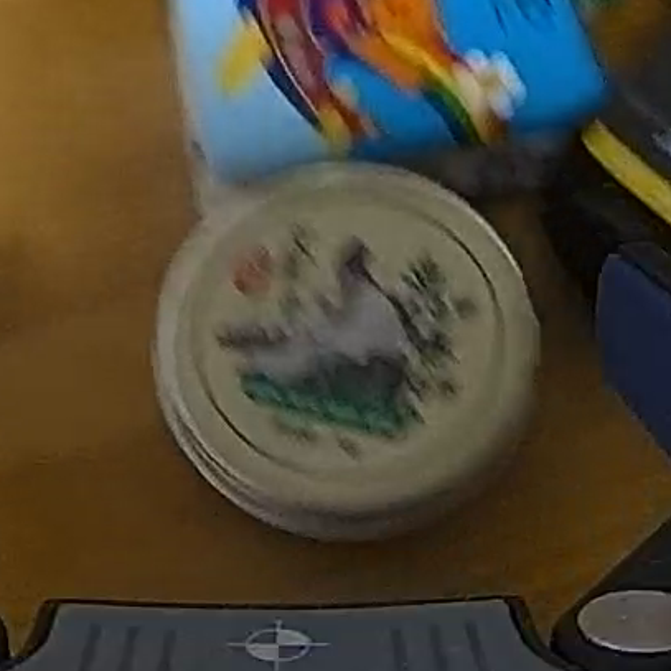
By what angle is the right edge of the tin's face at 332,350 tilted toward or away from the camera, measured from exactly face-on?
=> Away from the camera by 1°
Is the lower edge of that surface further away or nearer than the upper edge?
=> Nearer
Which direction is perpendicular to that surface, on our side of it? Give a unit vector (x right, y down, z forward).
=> x=0.03, y=-0.35, z=-0.94
